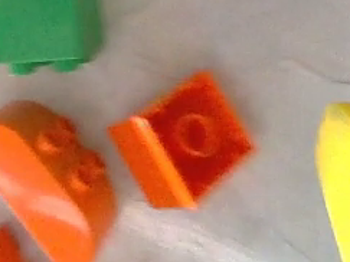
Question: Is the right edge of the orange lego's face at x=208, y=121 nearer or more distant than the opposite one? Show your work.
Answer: Normal (right, down, forward): x=0.45, y=-0.11, z=-0.89
Result: More distant

